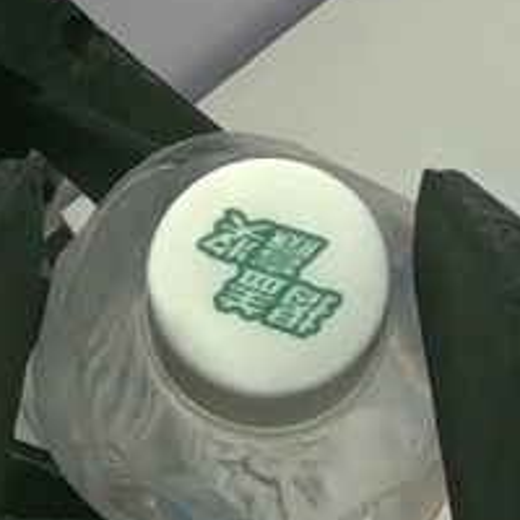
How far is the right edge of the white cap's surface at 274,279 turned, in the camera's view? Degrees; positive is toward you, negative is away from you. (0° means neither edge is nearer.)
0

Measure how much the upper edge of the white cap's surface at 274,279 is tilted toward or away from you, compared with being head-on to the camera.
11 deg away

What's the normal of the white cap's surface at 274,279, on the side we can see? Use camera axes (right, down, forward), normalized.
(-0.02, -0.20, -0.98)

